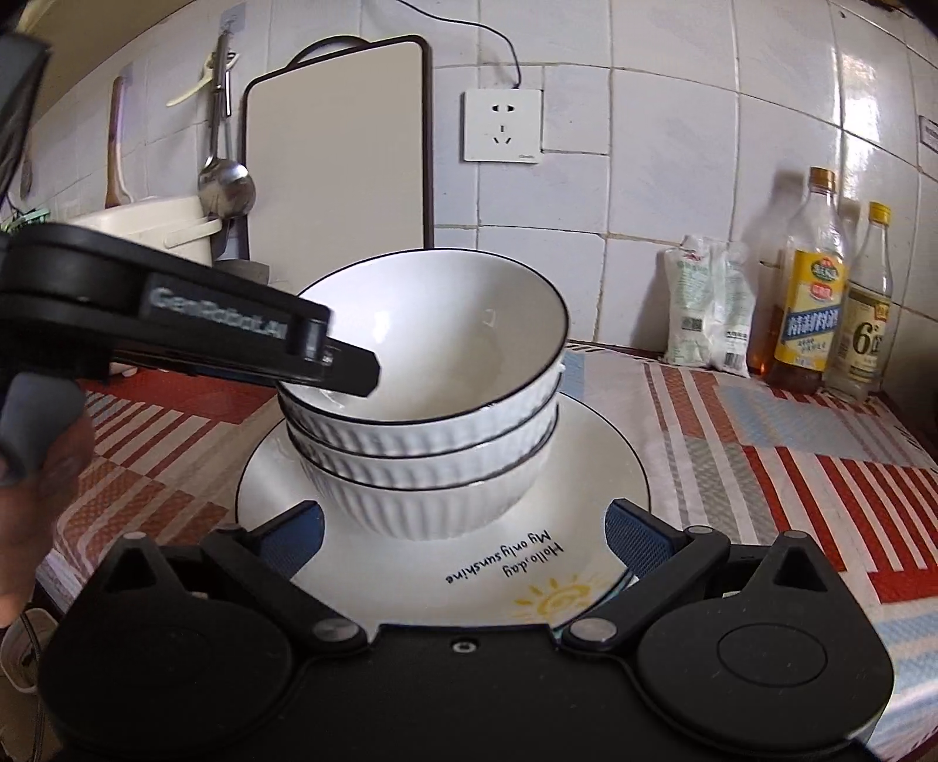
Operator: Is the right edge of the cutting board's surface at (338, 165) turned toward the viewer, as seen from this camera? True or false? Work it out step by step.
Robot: Normal (right, down, forward): [-0.24, 0.40, -0.88]
Result: true
